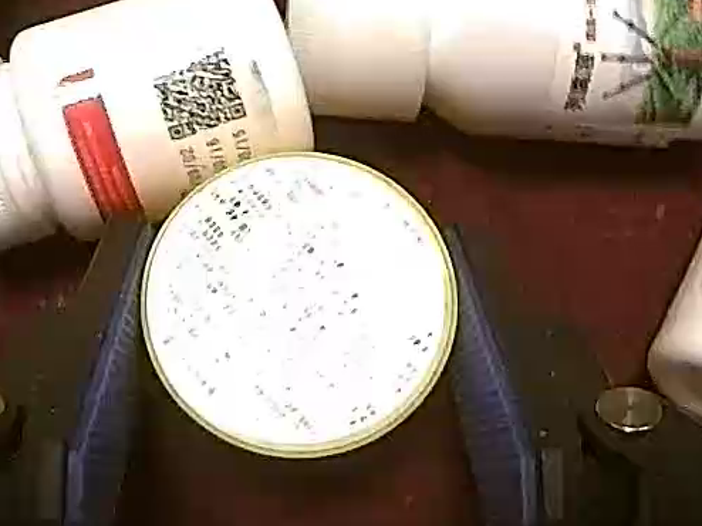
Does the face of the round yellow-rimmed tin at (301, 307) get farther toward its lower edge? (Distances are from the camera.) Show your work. Normal (right, down, forward): x=0.03, y=-0.25, z=-0.97
Result: no
